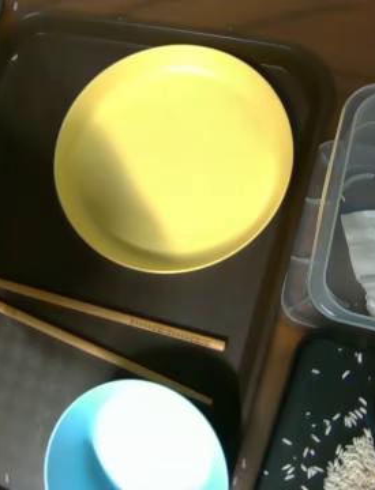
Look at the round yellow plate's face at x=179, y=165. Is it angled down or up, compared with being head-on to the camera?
up

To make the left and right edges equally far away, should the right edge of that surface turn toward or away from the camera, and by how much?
turn it away from the camera by 8°

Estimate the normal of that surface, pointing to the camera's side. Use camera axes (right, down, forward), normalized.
(-0.12, -0.17, -0.98)

